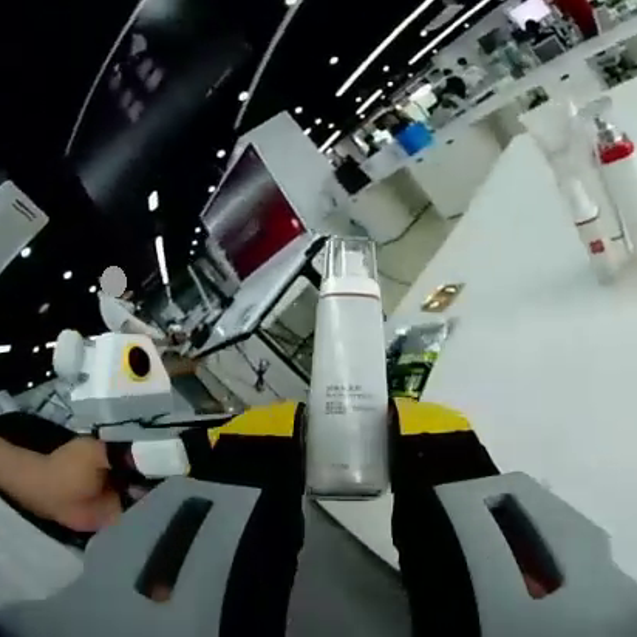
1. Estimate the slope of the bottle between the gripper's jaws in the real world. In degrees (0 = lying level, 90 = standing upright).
23 deg
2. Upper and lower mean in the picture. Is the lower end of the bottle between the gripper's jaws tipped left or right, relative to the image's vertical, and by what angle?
left by 1 deg
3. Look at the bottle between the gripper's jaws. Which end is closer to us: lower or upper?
the lower end
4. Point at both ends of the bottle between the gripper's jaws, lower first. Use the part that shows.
(x=346, y=498) and (x=352, y=237)
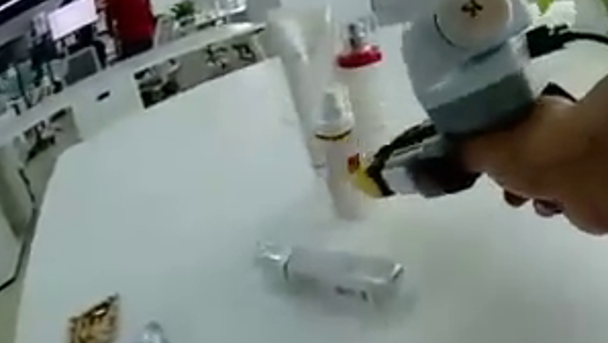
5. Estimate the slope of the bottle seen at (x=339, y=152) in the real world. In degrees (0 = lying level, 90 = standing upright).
87 deg
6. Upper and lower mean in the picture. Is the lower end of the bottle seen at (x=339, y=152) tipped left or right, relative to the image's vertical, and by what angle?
right by 8 deg
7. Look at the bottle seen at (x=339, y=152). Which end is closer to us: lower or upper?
the upper end
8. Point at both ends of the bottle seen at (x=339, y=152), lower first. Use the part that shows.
(x=349, y=220) and (x=330, y=85)
